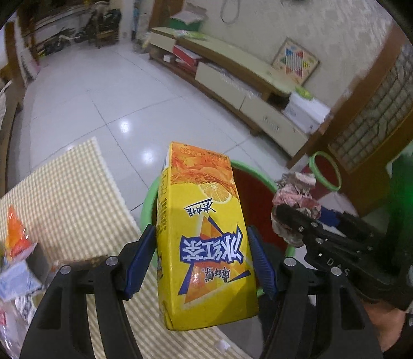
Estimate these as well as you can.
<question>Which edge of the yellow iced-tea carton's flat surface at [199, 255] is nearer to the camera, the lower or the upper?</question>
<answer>The lower edge</answer>
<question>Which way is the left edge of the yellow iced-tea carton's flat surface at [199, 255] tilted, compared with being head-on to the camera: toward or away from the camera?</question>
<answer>Toward the camera</answer>
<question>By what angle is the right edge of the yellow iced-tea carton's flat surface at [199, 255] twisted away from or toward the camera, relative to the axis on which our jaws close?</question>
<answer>17° away from the camera</answer>
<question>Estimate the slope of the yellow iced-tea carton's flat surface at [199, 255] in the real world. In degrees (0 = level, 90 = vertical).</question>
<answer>9°</answer>
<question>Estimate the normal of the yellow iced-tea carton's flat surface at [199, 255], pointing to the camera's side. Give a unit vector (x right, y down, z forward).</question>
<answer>[0.32, -0.58, -0.75]</answer>
